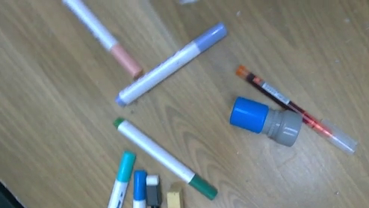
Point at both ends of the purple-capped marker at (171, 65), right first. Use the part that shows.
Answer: (225, 27) and (117, 103)
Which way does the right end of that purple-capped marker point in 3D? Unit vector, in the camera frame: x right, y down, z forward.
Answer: (0.82, -0.56, -0.12)
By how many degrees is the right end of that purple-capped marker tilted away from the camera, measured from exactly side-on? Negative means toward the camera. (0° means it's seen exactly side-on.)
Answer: -5
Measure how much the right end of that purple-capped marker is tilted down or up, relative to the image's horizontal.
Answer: 35° up
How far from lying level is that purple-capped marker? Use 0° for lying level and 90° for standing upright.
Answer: 0°
